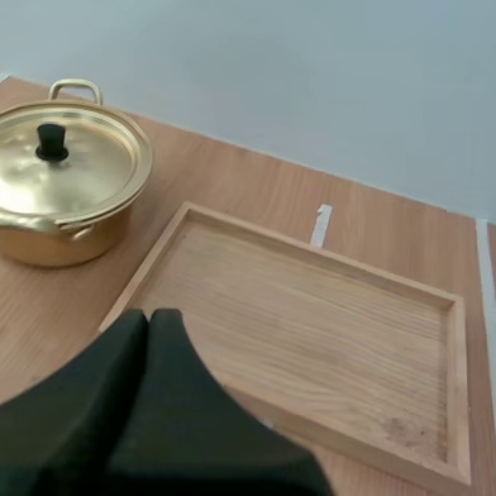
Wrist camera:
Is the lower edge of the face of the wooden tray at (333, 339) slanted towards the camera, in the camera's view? yes
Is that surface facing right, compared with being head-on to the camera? yes
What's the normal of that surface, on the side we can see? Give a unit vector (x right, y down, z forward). x=0.16, y=-0.68, z=-0.72
